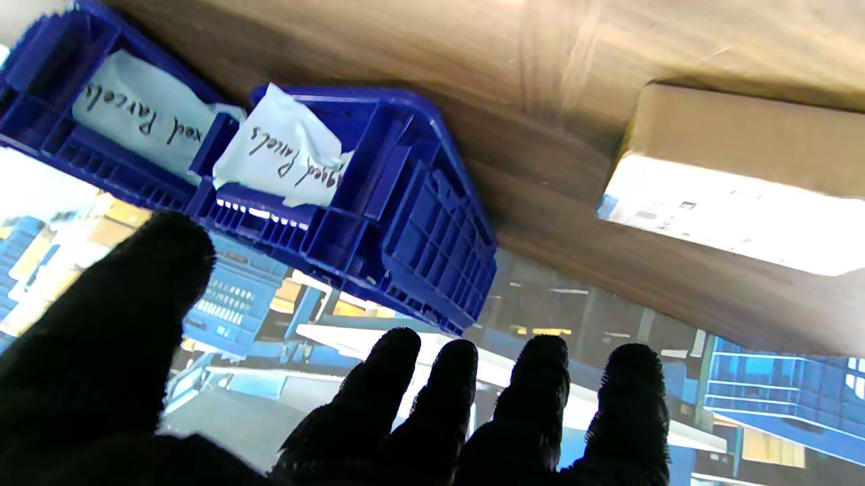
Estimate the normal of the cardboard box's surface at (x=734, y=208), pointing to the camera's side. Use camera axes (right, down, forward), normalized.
(-0.36, 0.89, -0.28)
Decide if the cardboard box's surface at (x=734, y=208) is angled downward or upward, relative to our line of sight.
Downward.
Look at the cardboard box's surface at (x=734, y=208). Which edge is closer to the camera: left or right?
The right edge.
